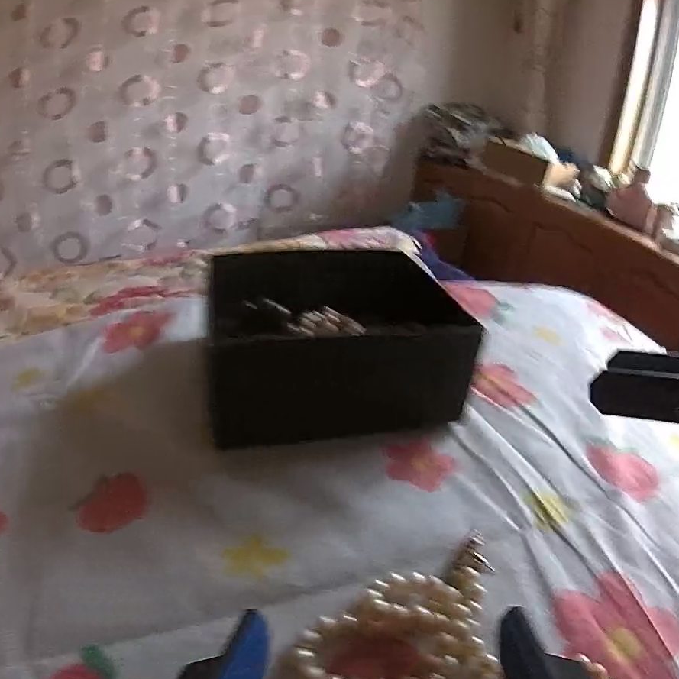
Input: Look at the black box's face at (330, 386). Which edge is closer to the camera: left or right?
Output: the left edge
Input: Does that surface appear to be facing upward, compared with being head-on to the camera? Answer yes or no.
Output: no
